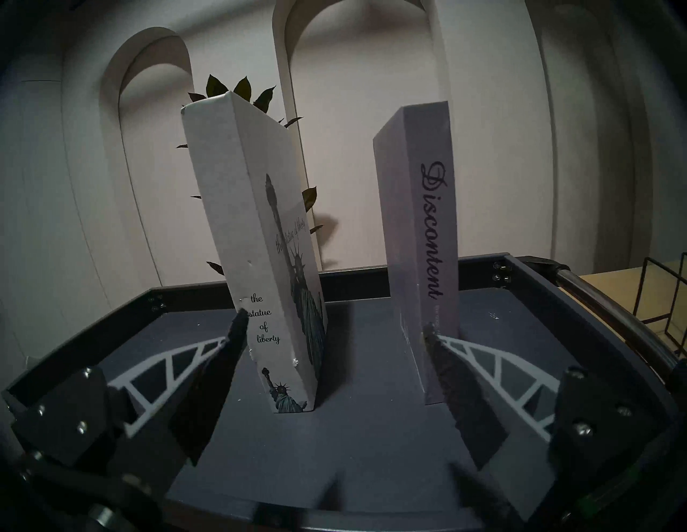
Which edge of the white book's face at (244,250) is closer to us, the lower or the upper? The upper edge.
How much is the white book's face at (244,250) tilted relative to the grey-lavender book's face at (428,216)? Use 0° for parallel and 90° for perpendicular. 1 degree.
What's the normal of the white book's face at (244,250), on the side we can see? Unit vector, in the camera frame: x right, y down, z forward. (-0.04, 0.34, -0.94)
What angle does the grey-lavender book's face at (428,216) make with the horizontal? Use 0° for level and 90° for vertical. 88 degrees.
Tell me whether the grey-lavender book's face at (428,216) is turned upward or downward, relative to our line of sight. Downward.
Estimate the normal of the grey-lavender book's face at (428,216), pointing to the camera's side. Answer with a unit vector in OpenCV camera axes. (-0.02, 0.34, -0.94)
